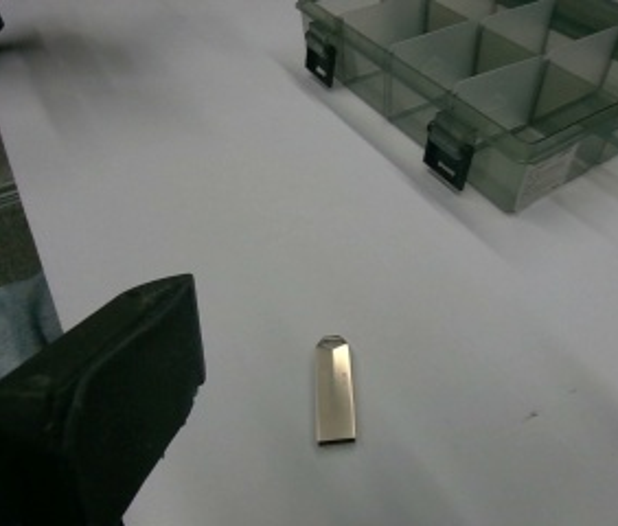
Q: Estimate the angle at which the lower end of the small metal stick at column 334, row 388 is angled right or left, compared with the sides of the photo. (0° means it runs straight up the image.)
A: Right by 2 degrees.
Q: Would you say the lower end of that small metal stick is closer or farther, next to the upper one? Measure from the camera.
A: Closer.
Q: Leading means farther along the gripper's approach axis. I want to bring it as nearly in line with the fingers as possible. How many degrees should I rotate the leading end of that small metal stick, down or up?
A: Turn it down by 31 degrees.
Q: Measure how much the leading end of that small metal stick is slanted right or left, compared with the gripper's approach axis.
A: Left by 7 degrees.
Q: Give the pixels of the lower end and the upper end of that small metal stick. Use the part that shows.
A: column 336, row 442 and column 333, row 336
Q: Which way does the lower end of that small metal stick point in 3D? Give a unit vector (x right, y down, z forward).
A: (-0.01, 0.74, -0.67)
